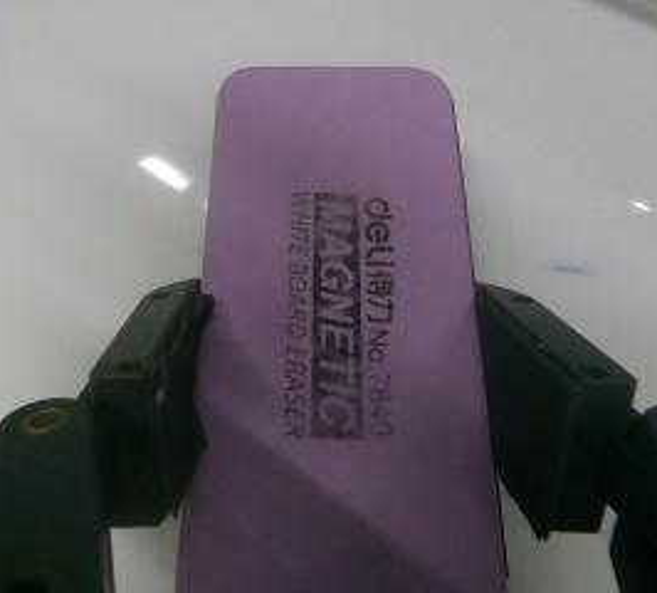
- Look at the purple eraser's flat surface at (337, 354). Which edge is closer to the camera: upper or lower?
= Lower
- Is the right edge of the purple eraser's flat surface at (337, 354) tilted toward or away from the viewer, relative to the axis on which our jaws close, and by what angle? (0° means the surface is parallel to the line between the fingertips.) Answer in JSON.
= {"direction": "toward", "degrees": 3}
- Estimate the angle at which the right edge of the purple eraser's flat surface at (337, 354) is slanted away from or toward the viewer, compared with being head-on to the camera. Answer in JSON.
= {"direction": "away", "degrees": 4}
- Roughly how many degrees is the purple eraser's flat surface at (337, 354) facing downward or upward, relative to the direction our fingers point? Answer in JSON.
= {"direction": "up", "degrees": 35}
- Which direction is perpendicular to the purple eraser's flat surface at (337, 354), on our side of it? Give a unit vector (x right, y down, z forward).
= (0.05, -0.29, -0.96)
